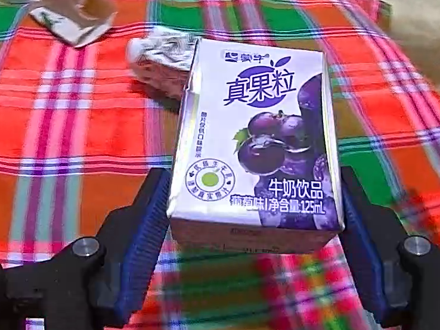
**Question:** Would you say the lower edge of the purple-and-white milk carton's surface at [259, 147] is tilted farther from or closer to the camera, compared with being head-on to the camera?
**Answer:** Closer.

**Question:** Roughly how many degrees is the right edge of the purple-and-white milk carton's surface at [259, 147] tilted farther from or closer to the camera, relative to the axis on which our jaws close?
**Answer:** Farther by 4°.

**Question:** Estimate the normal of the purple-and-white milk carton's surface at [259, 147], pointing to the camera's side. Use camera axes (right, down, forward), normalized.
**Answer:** x=0.02, y=-0.46, z=-0.89

